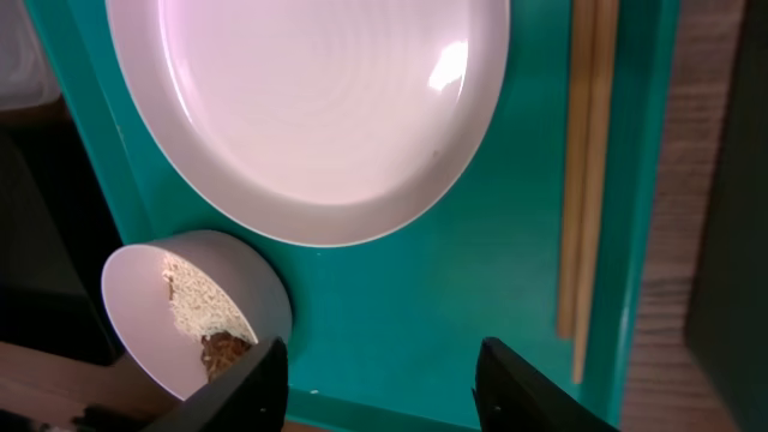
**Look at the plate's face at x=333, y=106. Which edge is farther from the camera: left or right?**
left

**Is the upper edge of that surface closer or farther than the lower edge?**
closer

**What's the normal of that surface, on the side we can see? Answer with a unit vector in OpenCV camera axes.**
(-0.32, 0.39, -0.86)

